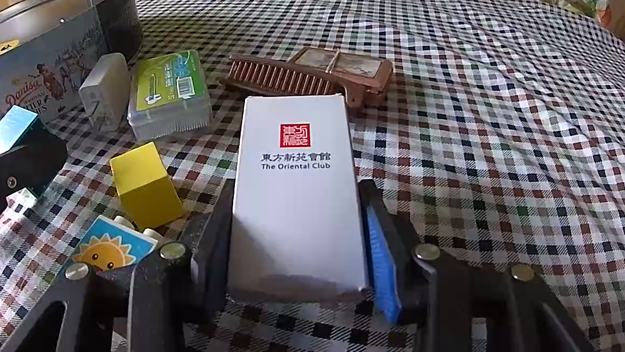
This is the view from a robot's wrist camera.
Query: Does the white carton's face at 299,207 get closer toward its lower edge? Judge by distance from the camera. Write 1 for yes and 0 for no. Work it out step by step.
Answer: Normal (right, down, forward): x=0.02, y=-0.51, z=-0.86
Result: 1
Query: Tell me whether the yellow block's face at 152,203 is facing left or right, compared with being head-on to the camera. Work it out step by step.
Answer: Normal (right, down, forward): x=0.58, y=0.56, z=-0.59
Result: right
